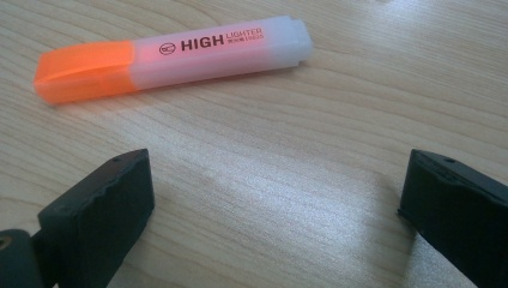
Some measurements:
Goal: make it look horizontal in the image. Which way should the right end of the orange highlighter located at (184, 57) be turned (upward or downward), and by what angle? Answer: Turn it 9 degrees down
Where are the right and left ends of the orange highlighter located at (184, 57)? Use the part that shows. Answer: (311, 37) and (32, 82)
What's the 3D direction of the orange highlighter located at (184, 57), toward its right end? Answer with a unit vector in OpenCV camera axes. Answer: x=0.98, y=-0.19, z=0.08
